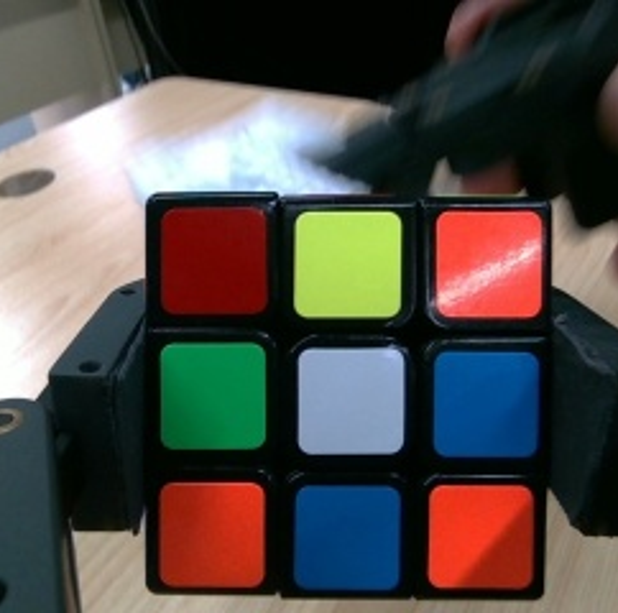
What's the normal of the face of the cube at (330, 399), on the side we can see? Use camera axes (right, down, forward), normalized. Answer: (0.03, 0.02, -1.00)
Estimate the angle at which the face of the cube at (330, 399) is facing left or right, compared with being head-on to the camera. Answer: 4° right
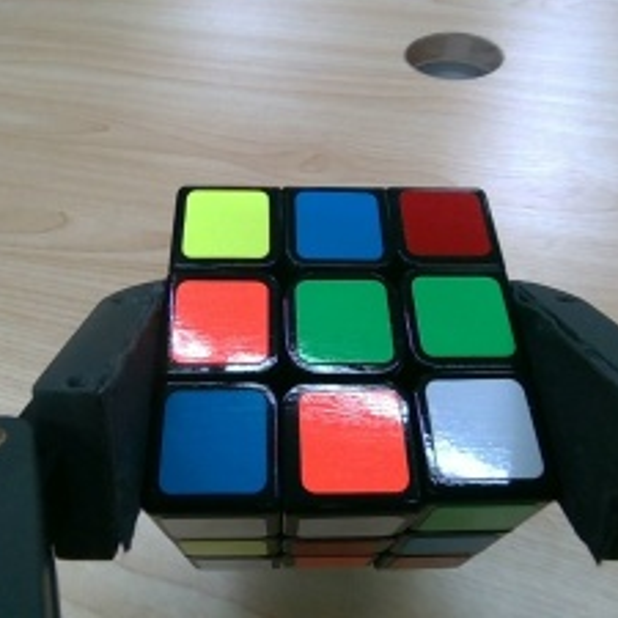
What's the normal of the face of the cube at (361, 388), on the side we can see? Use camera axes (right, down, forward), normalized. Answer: (0.02, -0.51, -0.86)
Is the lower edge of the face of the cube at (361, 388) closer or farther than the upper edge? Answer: closer
